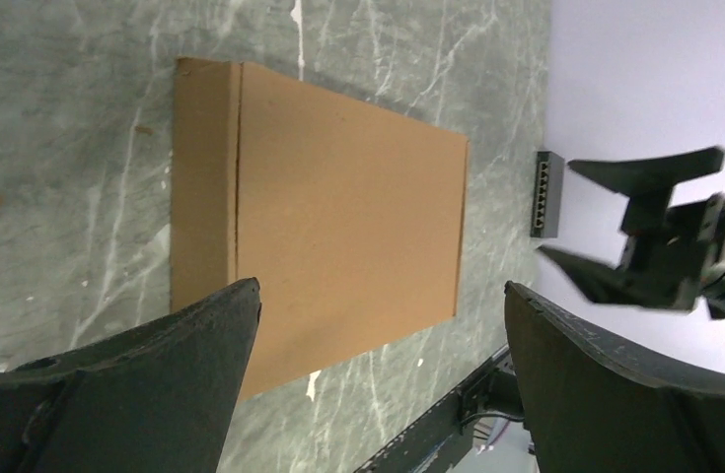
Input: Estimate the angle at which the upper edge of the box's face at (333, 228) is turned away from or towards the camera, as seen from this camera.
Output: Towards by 6°.
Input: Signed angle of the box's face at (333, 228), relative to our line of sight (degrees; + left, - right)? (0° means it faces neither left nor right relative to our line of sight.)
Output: -46
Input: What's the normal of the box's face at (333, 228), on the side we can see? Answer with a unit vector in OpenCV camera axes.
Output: (0.76, 0.09, -0.65)
